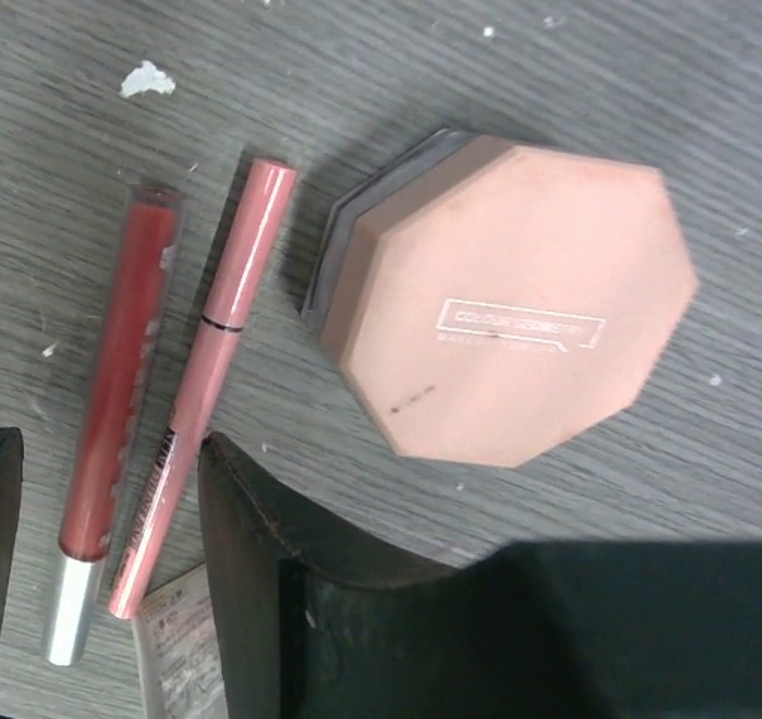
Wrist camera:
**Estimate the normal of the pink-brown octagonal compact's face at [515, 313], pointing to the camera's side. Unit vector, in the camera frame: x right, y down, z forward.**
x=0.35, y=0.42, z=-0.84

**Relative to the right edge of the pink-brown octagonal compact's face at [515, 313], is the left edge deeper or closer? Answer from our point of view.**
closer

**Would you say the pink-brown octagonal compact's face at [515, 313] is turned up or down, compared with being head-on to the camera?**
down

